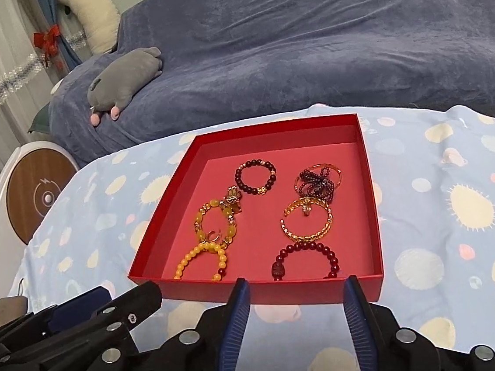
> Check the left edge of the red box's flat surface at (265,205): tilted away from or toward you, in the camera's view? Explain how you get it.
Normal (right, down, forward): x=-0.31, y=-0.71, z=-0.63
Result: away from me
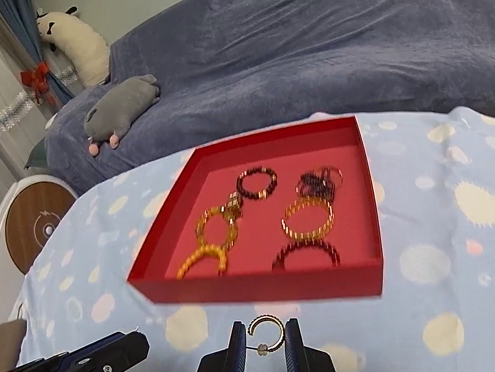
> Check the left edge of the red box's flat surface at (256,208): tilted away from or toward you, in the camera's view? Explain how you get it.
Normal (right, down, forward): x=-0.36, y=-0.76, z=-0.55
Result: away from me
